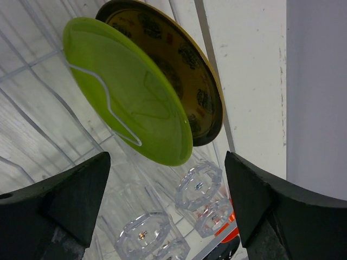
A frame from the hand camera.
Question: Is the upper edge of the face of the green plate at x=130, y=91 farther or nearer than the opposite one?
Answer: Nearer.

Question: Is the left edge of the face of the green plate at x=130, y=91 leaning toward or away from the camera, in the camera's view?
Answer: Away from the camera.

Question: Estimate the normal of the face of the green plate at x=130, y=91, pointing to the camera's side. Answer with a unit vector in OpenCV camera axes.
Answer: (-0.58, 0.64, -0.50)

